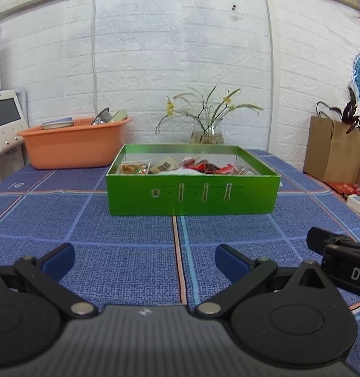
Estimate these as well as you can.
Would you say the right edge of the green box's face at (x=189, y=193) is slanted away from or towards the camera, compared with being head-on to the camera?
away from the camera

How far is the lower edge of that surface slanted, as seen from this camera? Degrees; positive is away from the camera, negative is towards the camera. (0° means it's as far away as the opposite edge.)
27

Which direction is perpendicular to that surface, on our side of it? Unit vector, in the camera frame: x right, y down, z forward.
[0.10, 0.43, -0.90]

